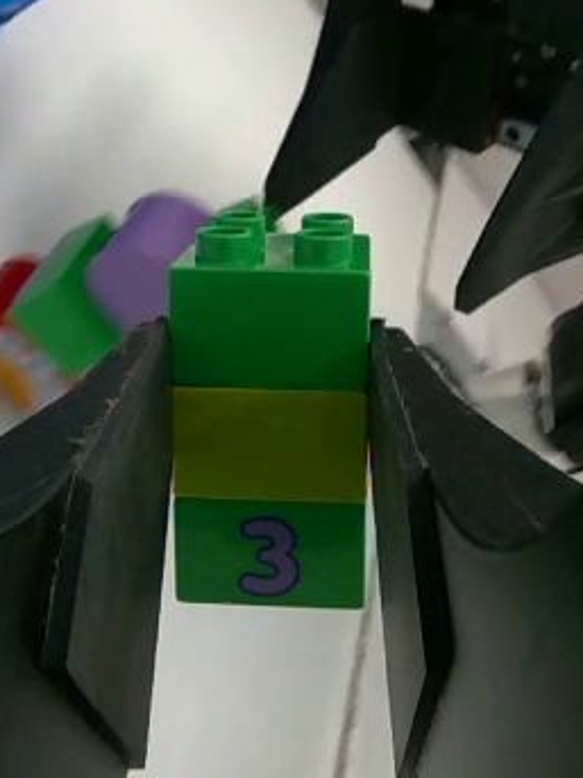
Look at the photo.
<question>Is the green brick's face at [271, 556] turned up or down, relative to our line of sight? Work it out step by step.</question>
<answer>Normal (right, down, forward): [-0.11, 0.33, -0.94]
Result: down</answer>
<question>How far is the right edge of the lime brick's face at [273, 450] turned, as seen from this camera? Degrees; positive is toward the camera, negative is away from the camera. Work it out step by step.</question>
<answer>Normal (right, down, forward): [-0.08, 0.33, -0.94]
Result: 6</answer>
